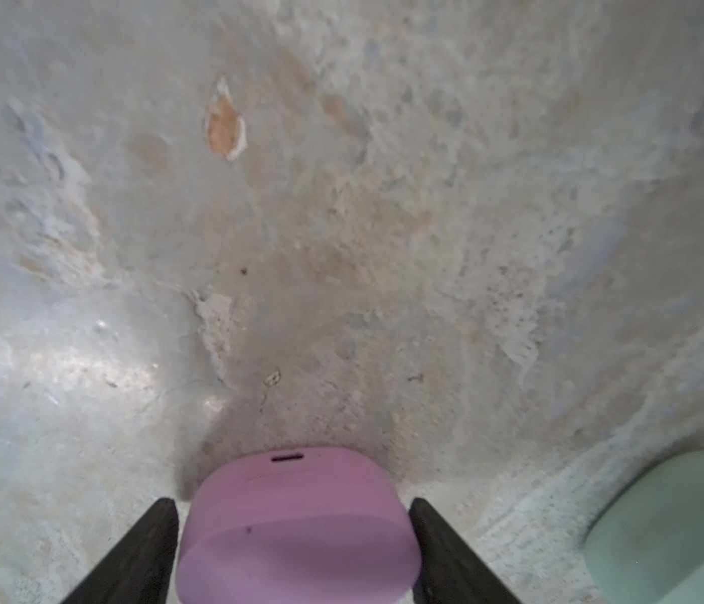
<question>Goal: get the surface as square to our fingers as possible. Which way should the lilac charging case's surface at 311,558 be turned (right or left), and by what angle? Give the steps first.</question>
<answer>Normal (right, down, forward): [0.23, 0.16, -0.96]
Fingers: [-0.19, -0.39, 0.90]
Result: Turn it left by 2°.</answer>
